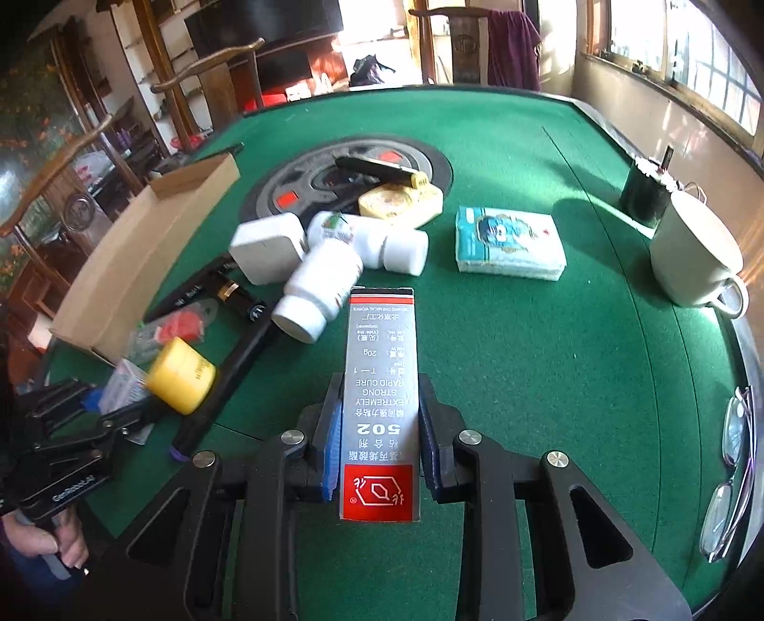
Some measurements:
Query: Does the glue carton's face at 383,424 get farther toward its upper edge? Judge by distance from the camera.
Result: Yep
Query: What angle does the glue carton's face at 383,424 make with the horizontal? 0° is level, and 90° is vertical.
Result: 6°
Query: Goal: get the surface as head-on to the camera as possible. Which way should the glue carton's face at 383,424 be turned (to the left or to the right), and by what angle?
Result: Turn it 2° to the right
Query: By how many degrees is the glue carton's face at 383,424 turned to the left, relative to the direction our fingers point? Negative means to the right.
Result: 5
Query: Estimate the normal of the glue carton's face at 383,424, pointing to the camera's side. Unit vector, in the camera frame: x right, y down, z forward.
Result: x=-0.05, y=-0.51, z=-0.86
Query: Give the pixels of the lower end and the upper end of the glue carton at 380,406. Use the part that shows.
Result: 376,523 and 384,287
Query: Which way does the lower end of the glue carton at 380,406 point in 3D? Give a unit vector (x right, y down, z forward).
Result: x=-0.03, y=0.86, z=-0.51
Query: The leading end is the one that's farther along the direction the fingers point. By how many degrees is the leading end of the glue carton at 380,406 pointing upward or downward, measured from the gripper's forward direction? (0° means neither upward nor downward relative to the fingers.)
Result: 45° upward
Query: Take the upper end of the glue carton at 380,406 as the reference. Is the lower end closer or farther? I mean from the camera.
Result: Closer
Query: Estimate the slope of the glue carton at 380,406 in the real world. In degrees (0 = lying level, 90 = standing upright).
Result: 4°
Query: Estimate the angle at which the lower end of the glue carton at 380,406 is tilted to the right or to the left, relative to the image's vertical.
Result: 2° to the left
